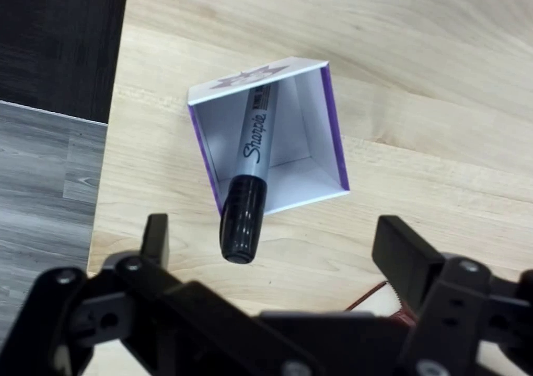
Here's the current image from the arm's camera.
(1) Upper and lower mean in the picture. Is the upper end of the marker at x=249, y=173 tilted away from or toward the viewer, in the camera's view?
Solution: Away.
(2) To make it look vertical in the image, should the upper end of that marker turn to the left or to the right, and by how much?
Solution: Turn it 10 degrees left.
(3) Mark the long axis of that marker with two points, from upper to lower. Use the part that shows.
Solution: x=265, y=81 and x=234, y=262
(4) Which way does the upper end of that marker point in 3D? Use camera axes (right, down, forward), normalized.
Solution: [0.12, -0.86, 0.49]
